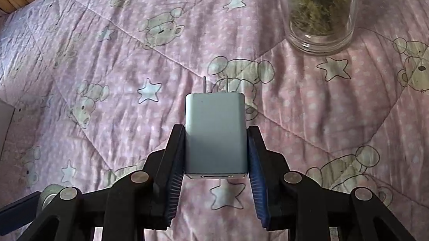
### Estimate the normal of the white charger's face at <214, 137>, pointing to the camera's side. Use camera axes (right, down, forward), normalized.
(-0.06, -0.28, -0.96)

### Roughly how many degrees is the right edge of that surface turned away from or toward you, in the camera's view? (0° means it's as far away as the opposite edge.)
3 deg toward

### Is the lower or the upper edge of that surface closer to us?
lower

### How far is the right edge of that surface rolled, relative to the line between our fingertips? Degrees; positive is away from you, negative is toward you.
-3

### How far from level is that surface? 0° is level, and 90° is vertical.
15 deg

